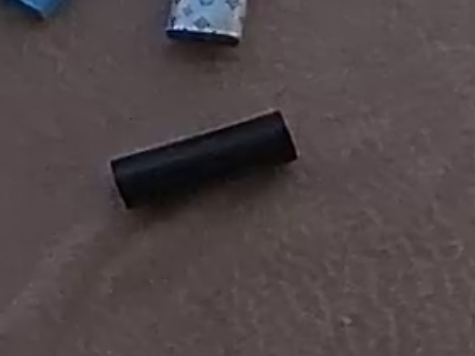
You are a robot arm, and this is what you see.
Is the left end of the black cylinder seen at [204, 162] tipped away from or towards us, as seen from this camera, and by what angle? Away by 1 degree
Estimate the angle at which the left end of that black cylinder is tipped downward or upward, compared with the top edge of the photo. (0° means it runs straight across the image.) Down by 17 degrees
